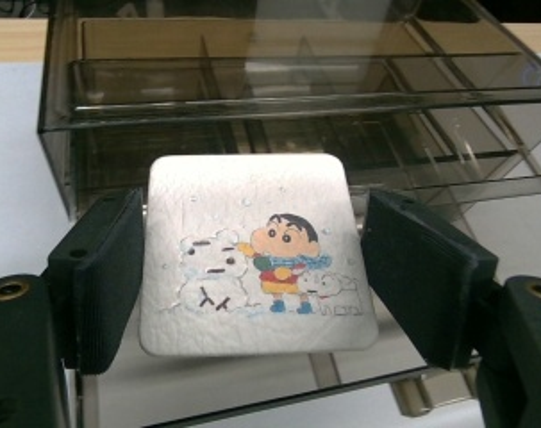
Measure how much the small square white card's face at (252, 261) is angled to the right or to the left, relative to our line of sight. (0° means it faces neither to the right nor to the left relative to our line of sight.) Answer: to the right by 5°
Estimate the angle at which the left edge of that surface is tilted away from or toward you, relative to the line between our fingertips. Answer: toward me by 1°
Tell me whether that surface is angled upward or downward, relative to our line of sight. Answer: upward
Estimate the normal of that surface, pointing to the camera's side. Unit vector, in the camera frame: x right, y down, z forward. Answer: x=0.12, y=-0.41, z=-0.91
